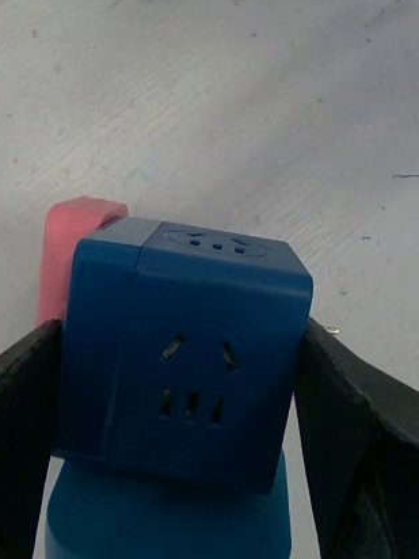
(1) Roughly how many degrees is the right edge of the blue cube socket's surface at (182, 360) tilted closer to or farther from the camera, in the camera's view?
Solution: closer to the camera by 5 degrees
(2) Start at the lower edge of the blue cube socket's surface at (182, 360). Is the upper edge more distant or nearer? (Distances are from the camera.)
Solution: nearer
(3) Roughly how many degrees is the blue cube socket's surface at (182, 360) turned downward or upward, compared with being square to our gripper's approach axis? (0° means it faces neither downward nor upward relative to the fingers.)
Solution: upward by 44 degrees
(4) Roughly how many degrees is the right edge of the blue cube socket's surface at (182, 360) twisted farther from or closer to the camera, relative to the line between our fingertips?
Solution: closer to the camera by 2 degrees
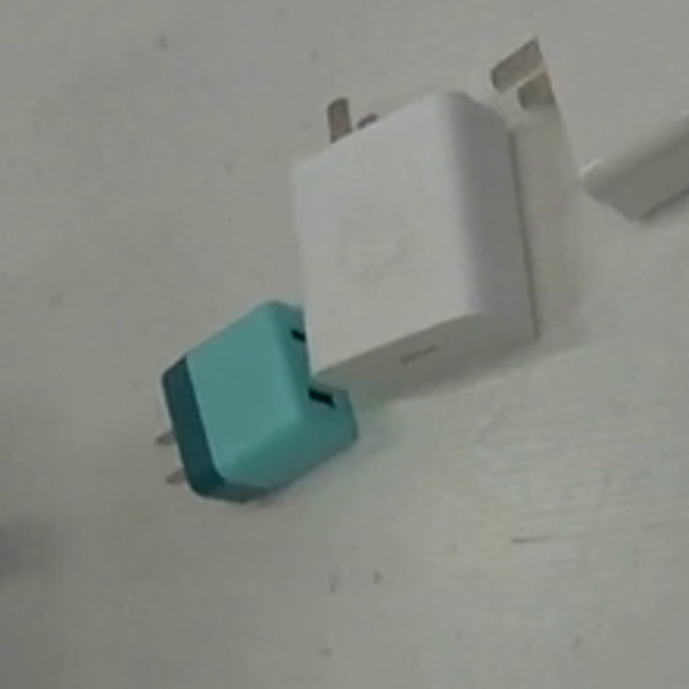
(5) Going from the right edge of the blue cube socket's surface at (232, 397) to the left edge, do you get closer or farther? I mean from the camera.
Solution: farther
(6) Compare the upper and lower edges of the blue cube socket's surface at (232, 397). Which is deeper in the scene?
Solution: the upper edge
